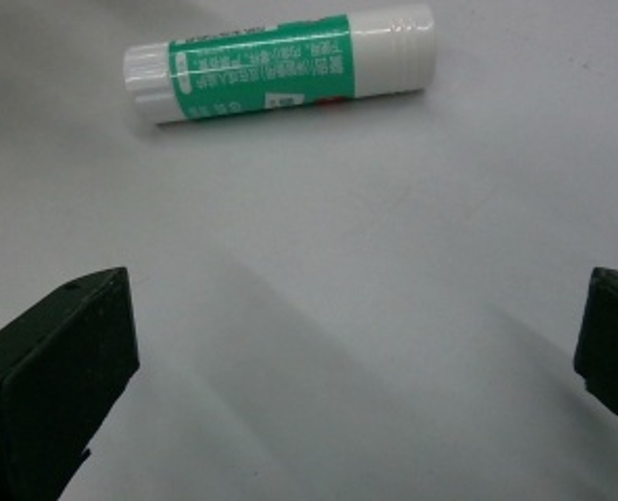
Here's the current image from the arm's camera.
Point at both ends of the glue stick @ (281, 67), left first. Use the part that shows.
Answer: (128, 93) and (435, 42)
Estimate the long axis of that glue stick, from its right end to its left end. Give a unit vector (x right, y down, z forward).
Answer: x=-0.99, y=0.14, z=0.06
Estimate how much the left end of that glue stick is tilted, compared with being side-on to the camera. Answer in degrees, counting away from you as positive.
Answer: 4
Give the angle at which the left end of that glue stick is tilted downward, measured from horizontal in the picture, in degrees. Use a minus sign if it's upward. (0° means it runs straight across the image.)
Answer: 9
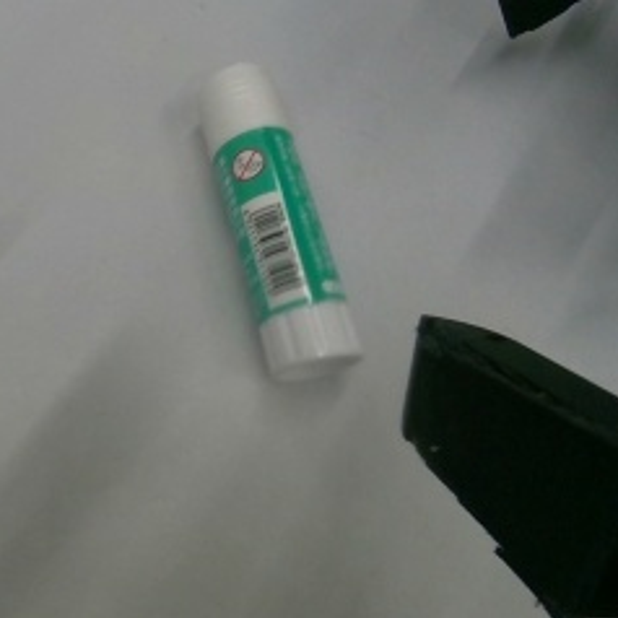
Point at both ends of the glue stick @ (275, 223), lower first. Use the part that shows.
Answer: (322, 374) and (227, 68)
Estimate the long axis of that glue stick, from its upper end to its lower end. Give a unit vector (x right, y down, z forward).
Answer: x=0.27, y=0.93, z=-0.26
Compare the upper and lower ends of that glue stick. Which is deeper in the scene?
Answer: The upper end
